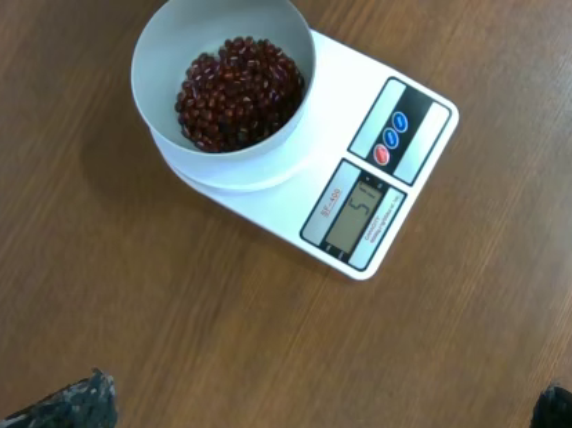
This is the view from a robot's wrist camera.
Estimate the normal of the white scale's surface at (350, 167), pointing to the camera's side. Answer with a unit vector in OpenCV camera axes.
(-0.07, -0.16, -0.98)
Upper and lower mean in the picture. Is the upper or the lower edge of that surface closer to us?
the lower edge
